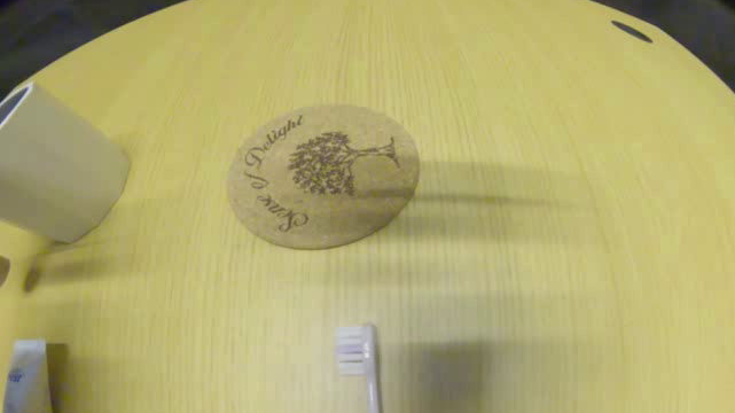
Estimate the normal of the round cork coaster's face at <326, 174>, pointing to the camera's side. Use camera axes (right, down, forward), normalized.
[0.00, -0.49, -0.87]

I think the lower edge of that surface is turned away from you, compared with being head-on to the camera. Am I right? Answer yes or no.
No

